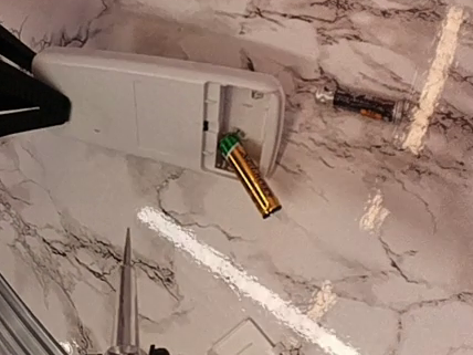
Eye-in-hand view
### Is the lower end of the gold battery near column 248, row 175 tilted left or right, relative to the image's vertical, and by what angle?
Right by 33°

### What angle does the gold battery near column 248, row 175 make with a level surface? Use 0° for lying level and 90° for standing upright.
10°

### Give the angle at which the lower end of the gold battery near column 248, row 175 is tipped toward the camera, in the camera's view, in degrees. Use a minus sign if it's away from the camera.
2

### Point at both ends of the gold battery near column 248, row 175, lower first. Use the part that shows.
column 273, row 213 and column 223, row 137

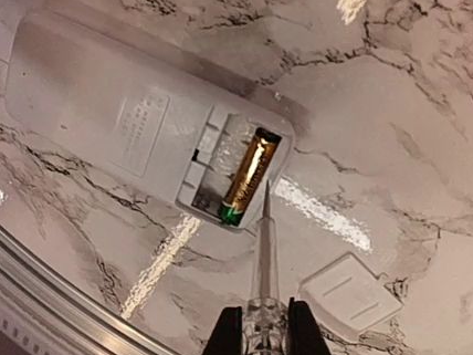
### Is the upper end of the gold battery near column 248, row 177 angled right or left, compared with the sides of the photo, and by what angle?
Right by 26°

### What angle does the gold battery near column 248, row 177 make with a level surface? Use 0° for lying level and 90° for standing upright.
1°

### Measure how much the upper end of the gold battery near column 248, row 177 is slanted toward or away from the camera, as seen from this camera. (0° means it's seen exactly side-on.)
Toward the camera by 28°

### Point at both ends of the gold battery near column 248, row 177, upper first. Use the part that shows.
column 270, row 132 and column 225, row 223

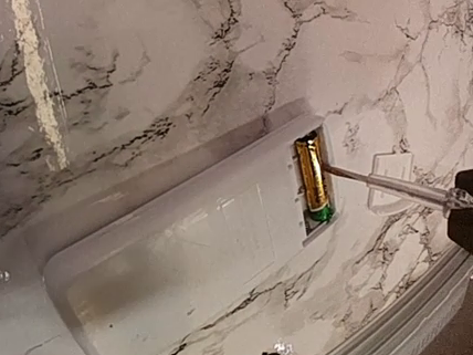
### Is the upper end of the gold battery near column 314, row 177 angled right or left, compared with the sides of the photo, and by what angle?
Left by 11°

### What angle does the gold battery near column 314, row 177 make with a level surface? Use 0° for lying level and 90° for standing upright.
0°

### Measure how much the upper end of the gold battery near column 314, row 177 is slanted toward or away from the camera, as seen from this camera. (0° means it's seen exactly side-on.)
Toward the camera by 29°

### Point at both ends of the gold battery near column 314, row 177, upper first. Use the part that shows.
column 304, row 133 and column 321, row 221

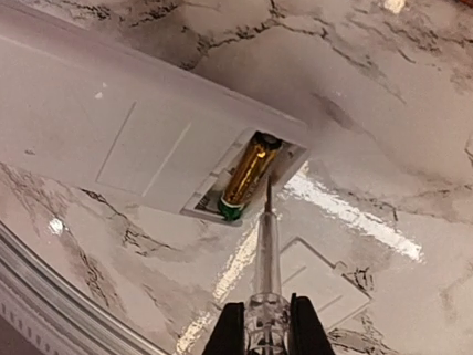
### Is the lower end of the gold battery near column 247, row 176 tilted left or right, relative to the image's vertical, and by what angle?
Left by 29°

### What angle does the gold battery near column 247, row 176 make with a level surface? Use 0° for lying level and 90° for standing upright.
11°

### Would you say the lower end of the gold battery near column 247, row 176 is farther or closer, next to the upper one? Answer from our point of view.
Farther

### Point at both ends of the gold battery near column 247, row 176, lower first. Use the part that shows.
column 224, row 218 and column 270, row 135

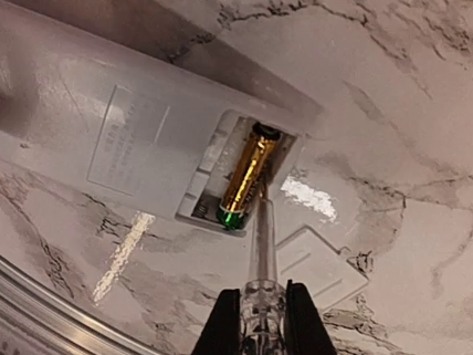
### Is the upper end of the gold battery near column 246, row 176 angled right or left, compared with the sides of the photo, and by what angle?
Right by 24°

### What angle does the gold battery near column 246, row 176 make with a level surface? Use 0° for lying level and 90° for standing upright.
4°

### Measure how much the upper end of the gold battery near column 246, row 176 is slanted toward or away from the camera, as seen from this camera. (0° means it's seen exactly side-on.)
Toward the camera by 24°

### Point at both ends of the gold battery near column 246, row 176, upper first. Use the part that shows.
column 269, row 127 and column 224, row 225

